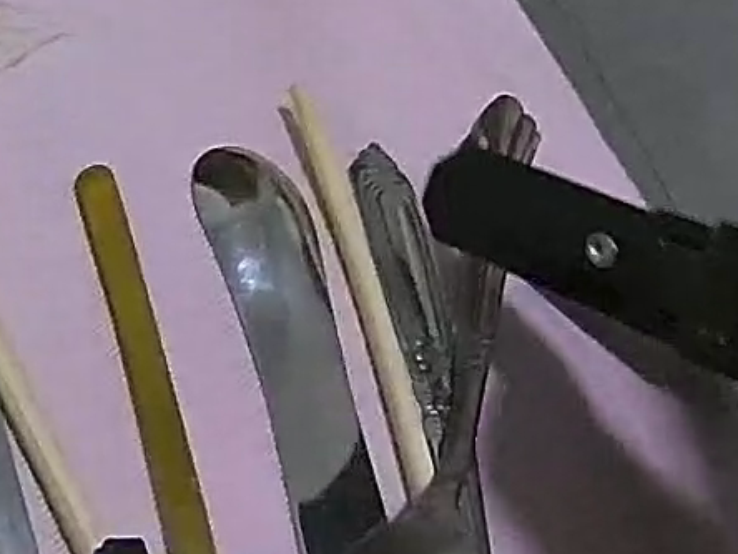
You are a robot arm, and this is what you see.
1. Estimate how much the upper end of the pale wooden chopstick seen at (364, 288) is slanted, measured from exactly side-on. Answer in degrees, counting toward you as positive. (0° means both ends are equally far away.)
-29
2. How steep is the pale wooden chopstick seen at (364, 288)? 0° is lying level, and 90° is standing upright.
1°
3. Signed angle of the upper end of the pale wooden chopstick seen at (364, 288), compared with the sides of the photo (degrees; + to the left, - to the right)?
18
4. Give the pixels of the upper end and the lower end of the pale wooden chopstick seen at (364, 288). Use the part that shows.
(293, 87) and (424, 492)
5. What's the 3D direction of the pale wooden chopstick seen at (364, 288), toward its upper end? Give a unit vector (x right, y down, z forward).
x=-0.28, y=-0.83, z=0.47
